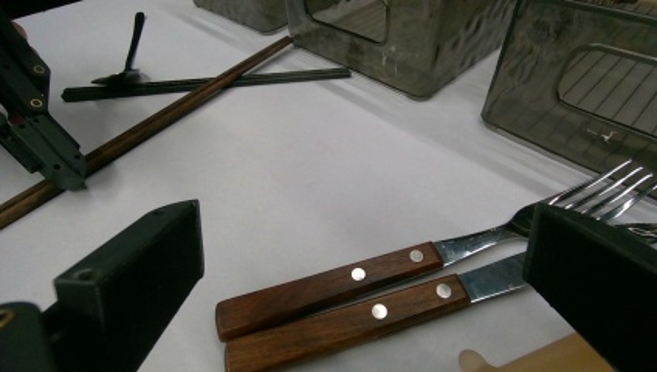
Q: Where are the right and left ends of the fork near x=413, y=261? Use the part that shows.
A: x=653, y=177 and x=217, y=328
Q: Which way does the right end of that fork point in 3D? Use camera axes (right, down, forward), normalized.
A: [0.95, -0.27, 0.19]
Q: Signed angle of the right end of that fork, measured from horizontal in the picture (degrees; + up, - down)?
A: 19
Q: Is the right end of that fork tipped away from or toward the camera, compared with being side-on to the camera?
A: away from the camera
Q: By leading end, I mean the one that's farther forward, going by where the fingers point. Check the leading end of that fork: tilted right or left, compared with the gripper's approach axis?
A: right
